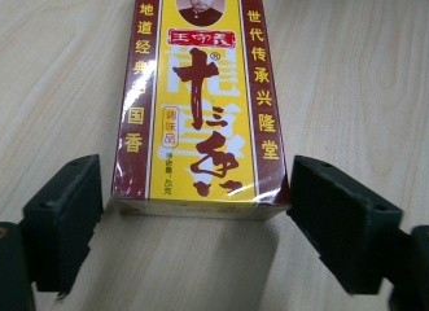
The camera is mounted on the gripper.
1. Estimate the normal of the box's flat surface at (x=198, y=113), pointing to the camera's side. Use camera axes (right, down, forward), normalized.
x=0.17, y=-0.38, z=-0.91
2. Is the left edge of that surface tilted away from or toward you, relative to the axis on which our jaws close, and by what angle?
toward by 2 degrees
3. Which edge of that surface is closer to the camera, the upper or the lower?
lower
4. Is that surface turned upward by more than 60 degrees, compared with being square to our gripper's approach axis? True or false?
false
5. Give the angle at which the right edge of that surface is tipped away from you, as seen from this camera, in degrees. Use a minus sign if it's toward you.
8
